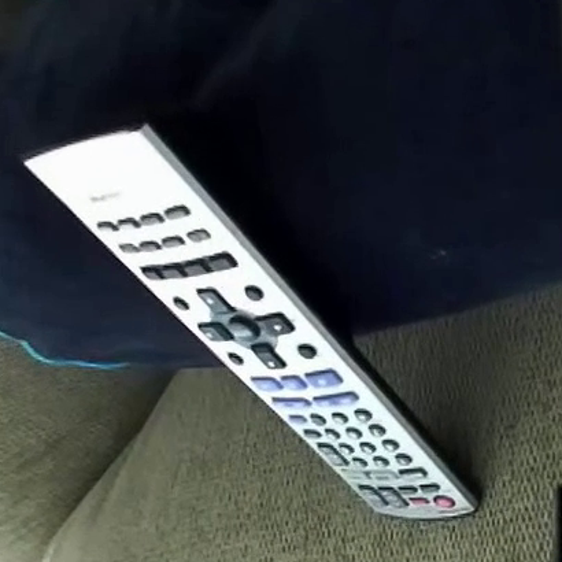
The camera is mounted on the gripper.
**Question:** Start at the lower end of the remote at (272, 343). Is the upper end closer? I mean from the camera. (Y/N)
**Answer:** Y

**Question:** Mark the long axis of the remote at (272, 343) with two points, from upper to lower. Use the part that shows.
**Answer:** (68, 126) and (450, 533)

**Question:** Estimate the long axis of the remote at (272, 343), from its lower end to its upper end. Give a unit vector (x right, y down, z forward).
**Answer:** x=-0.57, y=-0.68, z=-0.46

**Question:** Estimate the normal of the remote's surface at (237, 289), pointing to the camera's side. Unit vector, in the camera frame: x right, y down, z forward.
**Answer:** x=-0.37, y=0.71, z=-0.60

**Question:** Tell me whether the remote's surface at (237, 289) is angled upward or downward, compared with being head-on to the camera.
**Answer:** Downward

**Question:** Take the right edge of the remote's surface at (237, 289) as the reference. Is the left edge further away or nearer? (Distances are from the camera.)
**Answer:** Further away

